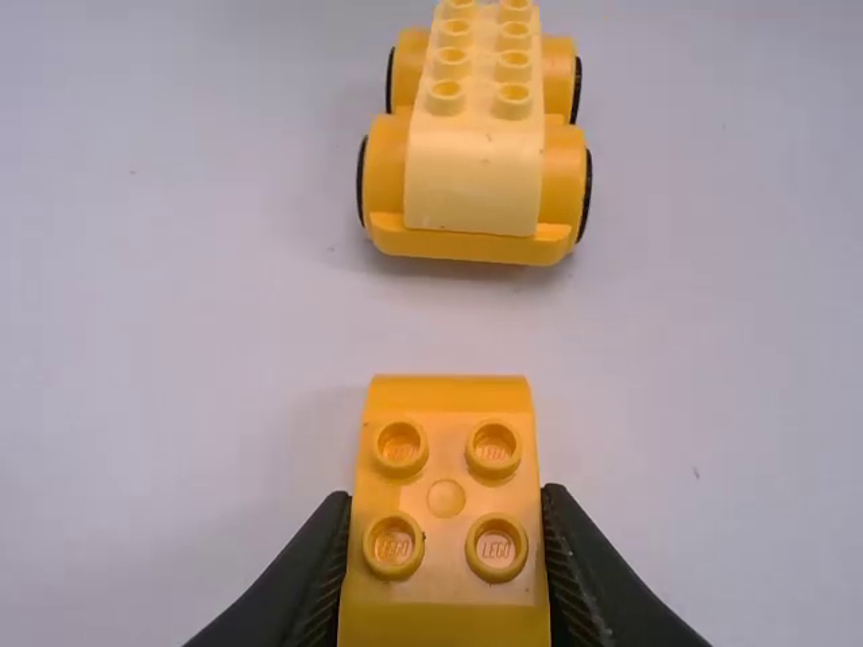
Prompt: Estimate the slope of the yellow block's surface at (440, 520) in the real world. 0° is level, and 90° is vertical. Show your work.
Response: Normal (right, down, forward): [-0.04, -0.55, -0.84]
Up: [-0.01, -0.58, -0.82]
Result: 3°

